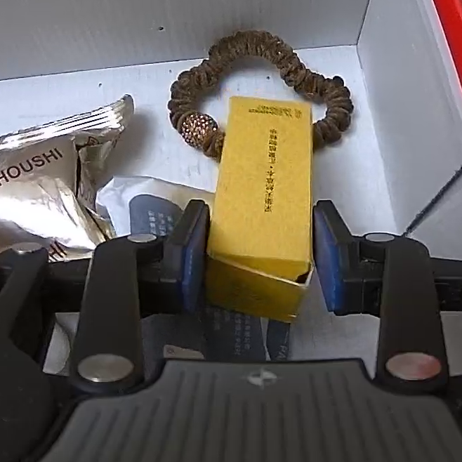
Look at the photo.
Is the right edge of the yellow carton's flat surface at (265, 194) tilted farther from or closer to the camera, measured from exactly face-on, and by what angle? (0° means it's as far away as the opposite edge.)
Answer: farther by 4 degrees
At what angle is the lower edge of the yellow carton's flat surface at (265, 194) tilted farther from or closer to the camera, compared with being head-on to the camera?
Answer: closer by 29 degrees
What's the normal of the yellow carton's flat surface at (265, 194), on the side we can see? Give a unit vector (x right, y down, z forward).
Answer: [0.00, -0.42, -0.91]
